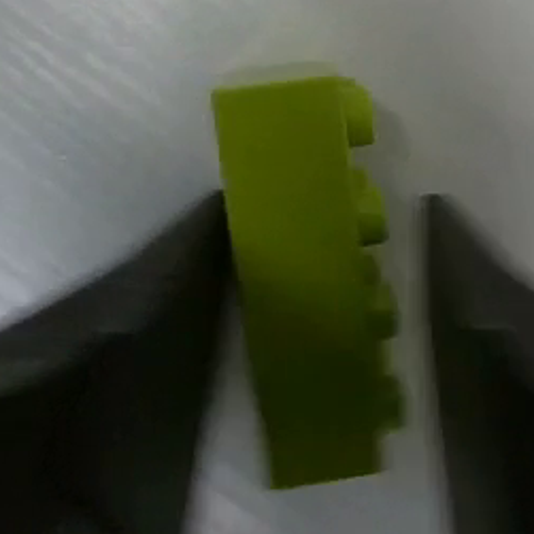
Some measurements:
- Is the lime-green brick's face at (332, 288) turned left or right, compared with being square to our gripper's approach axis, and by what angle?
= 8 degrees right
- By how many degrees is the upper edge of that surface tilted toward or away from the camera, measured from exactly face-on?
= 19 degrees toward
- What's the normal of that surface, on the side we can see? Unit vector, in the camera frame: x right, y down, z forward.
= (0.00, 0.31, -0.95)
